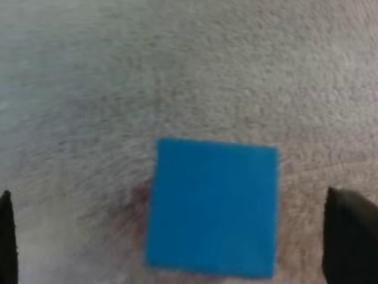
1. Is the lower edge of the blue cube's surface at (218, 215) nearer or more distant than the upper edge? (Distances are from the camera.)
Nearer
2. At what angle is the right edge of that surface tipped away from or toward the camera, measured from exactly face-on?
5° away
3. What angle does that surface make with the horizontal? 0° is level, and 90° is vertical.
2°
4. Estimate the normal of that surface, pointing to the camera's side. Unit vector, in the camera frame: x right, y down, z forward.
(0.03, -0.30, -0.95)
